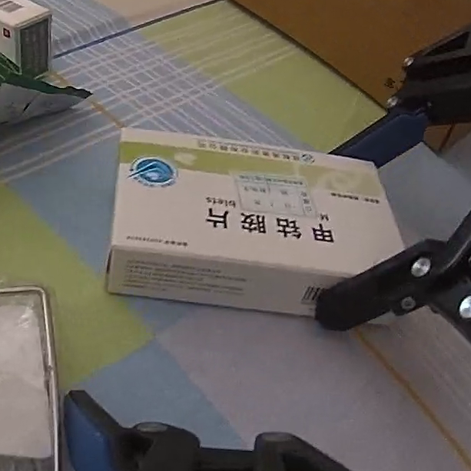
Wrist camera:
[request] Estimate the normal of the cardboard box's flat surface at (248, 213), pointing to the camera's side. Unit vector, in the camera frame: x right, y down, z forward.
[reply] x=0.24, y=-0.67, z=-0.70
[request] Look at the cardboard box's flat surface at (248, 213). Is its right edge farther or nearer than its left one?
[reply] Farther.
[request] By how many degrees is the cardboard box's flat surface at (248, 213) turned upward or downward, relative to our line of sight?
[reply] 46 degrees up.
